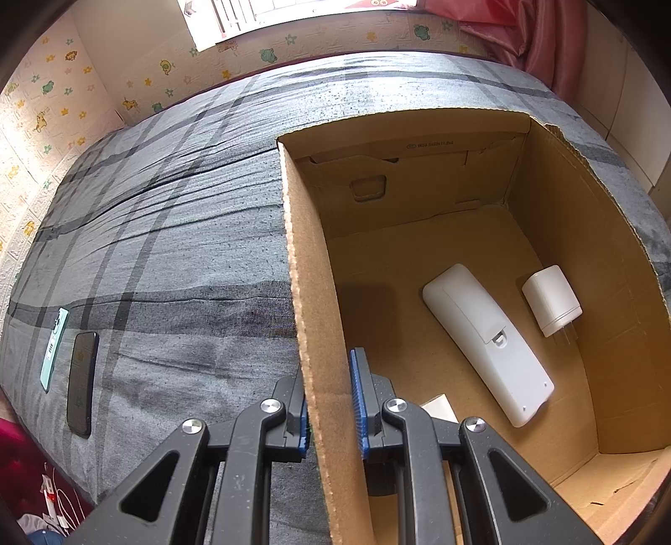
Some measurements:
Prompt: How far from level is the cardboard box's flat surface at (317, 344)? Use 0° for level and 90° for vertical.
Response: 77 deg.

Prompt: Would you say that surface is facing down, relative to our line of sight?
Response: Nope.

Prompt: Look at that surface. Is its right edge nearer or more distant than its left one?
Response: More distant.

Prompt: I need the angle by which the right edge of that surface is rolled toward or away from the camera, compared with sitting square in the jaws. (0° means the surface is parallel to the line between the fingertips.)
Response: 66 deg away from the camera.

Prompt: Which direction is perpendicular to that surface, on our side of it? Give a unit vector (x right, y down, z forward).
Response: x=0.92, y=-0.33, z=-0.22

